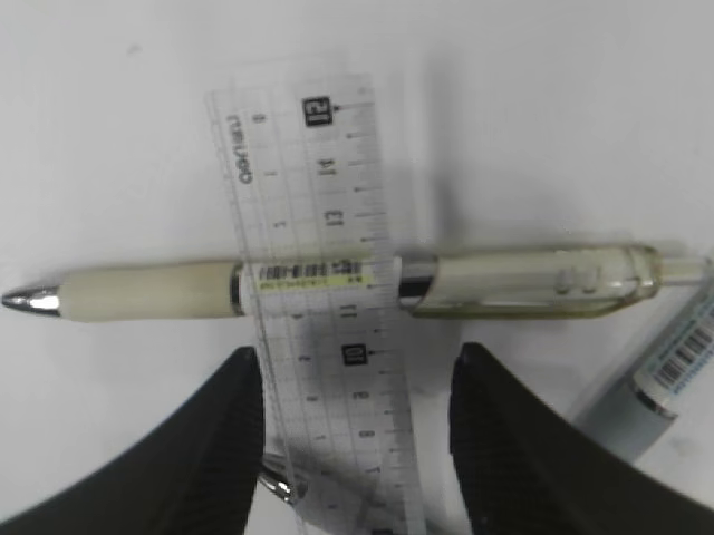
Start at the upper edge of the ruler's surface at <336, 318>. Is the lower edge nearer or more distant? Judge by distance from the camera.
More distant.
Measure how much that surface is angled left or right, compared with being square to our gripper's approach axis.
6 degrees left.
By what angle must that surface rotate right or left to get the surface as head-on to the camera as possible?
Turn it 7 degrees right.
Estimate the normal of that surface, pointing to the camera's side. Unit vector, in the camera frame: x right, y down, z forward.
(-0.07, 0.39, -0.92)
